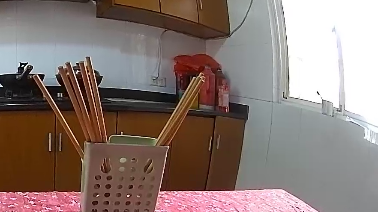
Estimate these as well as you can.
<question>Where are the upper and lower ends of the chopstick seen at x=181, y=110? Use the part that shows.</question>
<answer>x=201, y=73 and x=159, y=146</answer>
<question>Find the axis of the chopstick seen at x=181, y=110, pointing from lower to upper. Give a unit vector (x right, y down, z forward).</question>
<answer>x=0.52, y=-0.85, z=0.07</answer>
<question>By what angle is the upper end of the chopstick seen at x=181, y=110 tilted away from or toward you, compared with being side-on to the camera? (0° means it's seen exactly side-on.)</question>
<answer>away from me by 2°</answer>
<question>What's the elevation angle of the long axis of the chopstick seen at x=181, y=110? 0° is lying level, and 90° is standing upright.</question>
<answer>65°</answer>
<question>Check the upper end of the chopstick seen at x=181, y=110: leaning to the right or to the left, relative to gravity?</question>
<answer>to the right</answer>
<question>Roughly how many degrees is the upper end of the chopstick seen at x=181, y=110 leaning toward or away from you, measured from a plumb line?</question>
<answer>away from me by 5°</answer>
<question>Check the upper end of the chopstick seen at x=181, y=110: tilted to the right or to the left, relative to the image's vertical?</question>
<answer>to the right</answer>
